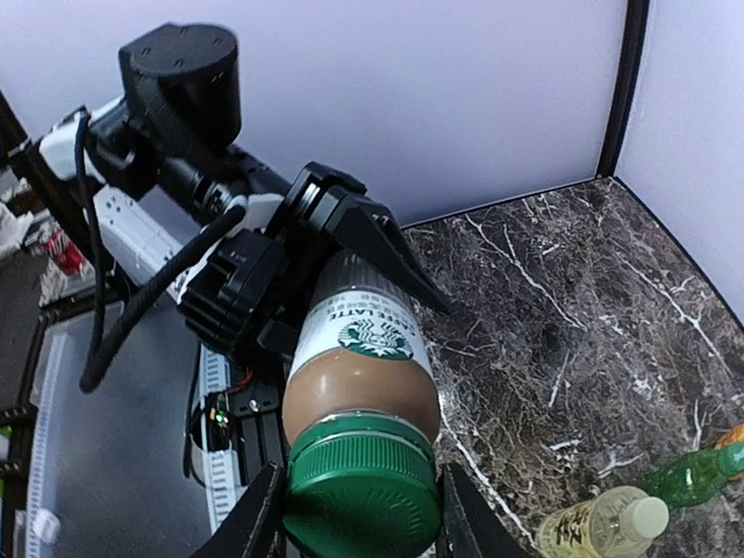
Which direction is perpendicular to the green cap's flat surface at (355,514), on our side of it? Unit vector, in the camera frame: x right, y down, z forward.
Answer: [-0.01, 0.18, -0.98]
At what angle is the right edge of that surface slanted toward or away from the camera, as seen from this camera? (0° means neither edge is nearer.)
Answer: toward by 4°
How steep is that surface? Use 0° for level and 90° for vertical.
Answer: 50°
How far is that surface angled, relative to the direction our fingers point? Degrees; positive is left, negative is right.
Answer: 2
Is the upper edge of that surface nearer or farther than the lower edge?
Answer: nearer
